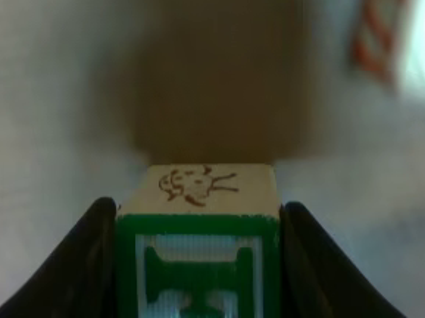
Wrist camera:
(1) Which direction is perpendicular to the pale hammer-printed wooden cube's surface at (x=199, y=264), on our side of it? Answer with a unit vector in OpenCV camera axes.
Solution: (-0.04, 0.22, -0.97)
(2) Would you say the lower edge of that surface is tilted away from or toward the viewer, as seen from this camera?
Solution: Away from the viewer
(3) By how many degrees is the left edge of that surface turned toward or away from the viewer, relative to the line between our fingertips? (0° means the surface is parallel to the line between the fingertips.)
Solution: 2° away from the viewer
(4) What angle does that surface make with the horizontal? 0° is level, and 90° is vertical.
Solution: 7°
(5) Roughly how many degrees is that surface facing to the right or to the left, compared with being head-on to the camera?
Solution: 4° to the left
